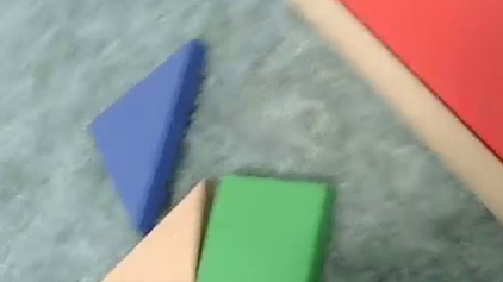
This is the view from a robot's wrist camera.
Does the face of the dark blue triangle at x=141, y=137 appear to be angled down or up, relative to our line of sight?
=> up
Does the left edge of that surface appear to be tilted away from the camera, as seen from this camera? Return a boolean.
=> true
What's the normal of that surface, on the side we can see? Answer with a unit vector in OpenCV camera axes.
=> (-0.52, -0.25, -0.82)
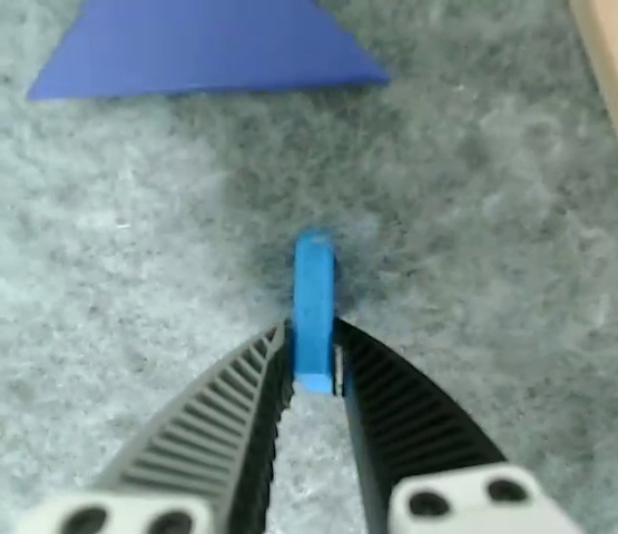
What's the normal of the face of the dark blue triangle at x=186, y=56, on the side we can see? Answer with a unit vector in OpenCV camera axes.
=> (-0.05, 0.37, -0.93)
